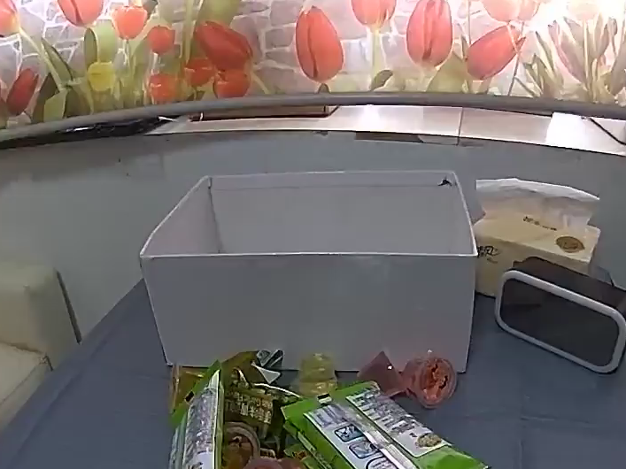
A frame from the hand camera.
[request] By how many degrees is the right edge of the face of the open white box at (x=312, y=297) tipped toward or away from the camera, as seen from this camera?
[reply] 8° toward the camera
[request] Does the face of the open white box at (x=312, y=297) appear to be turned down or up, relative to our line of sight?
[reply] down
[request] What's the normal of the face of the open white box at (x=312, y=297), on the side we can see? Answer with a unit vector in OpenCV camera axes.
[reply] [-0.12, 0.44, -0.89]
